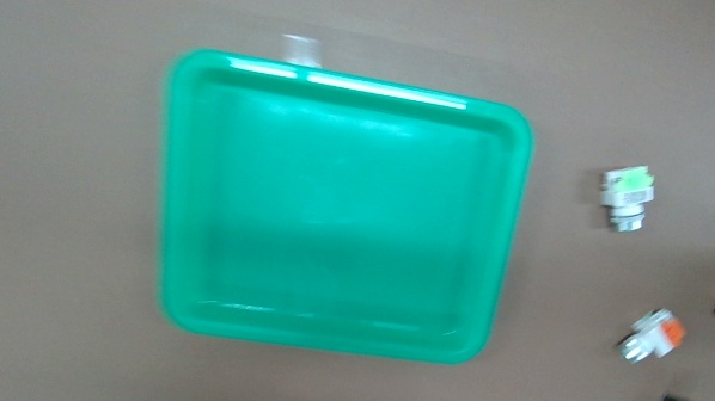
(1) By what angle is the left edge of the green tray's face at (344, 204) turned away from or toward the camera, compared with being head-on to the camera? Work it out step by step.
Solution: Normal (right, down, forward): (0.02, 0.09, -1.00)
Result: 0°
